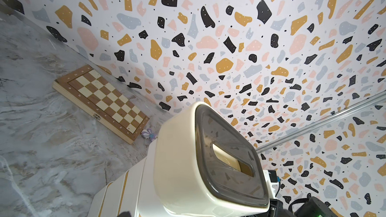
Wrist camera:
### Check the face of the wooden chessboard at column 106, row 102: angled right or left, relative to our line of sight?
Right

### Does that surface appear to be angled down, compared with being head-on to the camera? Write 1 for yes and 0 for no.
0

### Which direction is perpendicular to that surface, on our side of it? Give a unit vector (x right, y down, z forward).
[0.70, -0.50, -0.51]

